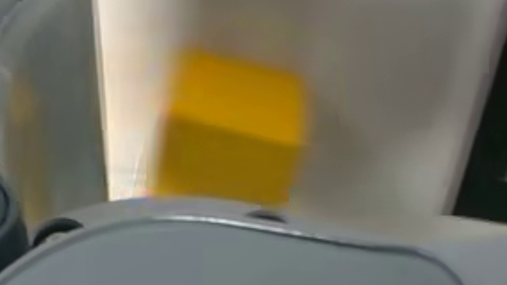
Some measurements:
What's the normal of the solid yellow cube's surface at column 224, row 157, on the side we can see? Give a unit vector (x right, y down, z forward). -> (-0.04, 0.54, -0.84)
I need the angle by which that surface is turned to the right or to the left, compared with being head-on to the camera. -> 5 degrees to the left
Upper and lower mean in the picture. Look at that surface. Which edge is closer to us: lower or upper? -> the upper edge
